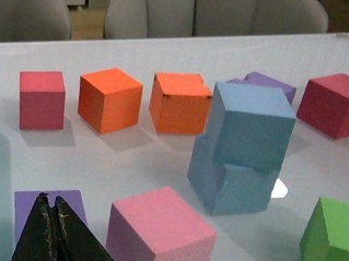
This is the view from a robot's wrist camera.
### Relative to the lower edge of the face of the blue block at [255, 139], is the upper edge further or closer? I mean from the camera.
closer

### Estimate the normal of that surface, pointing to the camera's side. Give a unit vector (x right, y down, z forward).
x=0.01, y=0.54, z=-0.84

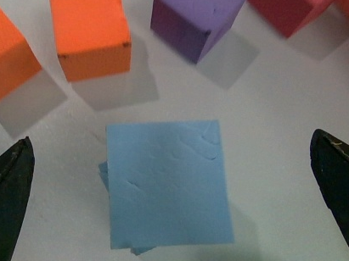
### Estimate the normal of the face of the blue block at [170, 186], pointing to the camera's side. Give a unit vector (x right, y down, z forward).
x=0.13, y=-0.24, z=-0.96

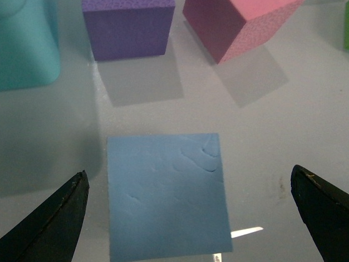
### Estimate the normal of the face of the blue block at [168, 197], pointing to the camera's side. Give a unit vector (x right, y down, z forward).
x=0.16, y=-0.29, z=-0.94

